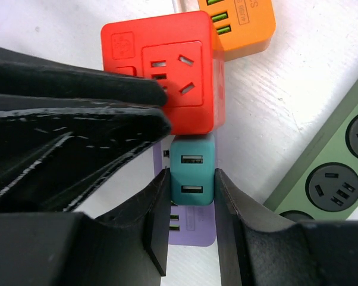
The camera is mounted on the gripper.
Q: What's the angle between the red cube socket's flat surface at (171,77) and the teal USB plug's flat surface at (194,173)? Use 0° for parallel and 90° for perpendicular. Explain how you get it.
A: Normal (right, down, forward): x=-0.26, y=0.13, z=-0.96
Other normal: x=-0.17, y=0.15, z=-0.97
Result: 6 degrees
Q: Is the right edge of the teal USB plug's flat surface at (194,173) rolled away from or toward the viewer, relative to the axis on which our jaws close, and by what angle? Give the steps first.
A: Normal (right, down, forward): x=-0.17, y=0.15, z=-0.97
Line between the fingertips: x=1.00, y=0.00, z=-0.07
Result: Toward the viewer by 6 degrees
